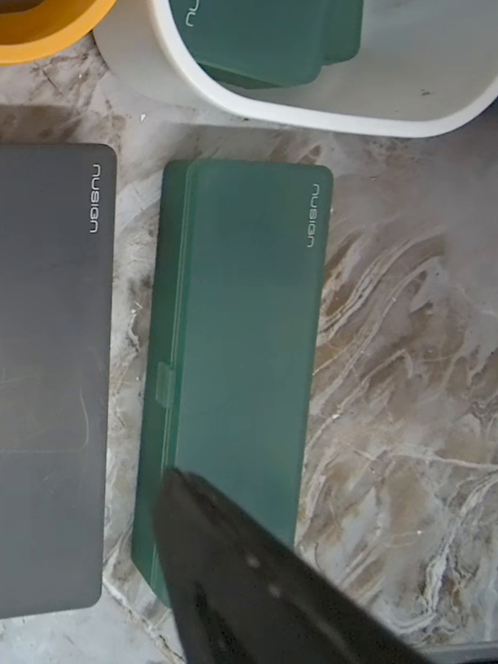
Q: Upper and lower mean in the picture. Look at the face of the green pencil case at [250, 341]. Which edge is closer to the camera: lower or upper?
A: Upper
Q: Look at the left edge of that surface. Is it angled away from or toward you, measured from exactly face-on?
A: Toward
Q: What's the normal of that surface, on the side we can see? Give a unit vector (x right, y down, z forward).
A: [0.65, 0.26, -0.72]
